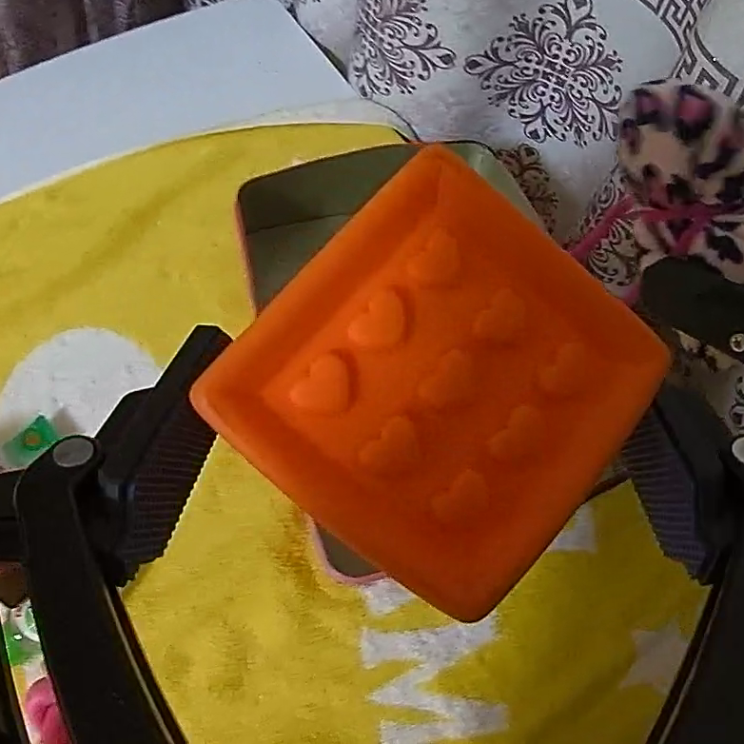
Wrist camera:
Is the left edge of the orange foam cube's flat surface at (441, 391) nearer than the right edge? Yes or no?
Yes.
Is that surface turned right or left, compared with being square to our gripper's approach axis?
Right.
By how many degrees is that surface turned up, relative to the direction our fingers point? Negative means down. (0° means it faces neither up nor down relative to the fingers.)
39
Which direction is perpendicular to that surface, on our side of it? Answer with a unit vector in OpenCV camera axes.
x=0.07, y=-0.07, z=-0.99
